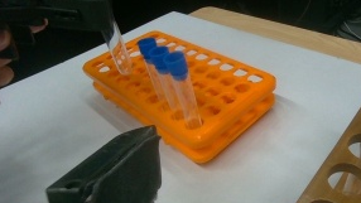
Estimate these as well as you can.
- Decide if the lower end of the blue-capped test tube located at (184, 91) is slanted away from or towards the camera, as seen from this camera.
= Away.
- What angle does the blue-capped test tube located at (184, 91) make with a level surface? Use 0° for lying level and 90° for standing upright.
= 84 deg.
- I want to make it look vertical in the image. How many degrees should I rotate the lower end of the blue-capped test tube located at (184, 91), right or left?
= Turn it 15 deg left.
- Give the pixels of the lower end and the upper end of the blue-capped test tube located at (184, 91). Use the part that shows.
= (195, 128) and (174, 52)
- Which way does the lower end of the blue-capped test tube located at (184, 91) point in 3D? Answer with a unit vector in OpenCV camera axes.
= (0.20, 0.73, 0.66)
